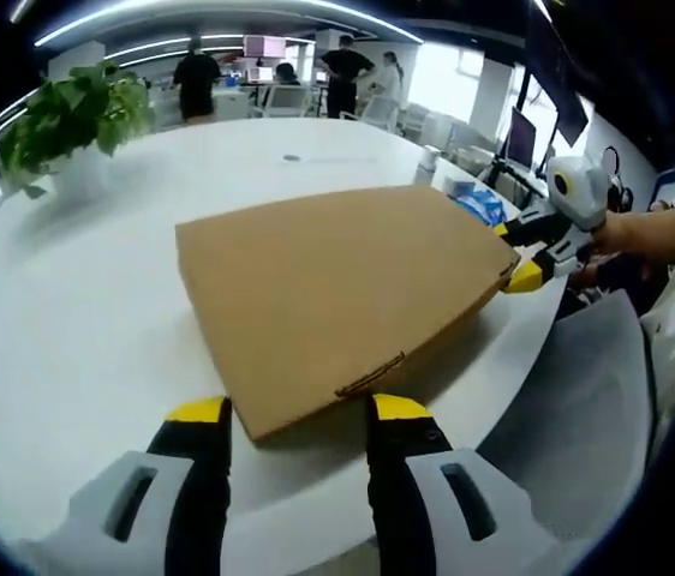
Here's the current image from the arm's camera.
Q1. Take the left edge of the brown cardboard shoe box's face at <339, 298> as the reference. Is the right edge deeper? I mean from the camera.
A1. yes

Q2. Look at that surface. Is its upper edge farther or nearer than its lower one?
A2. farther

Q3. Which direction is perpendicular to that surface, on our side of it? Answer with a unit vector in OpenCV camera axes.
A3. (0.20, -0.67, -0.72)

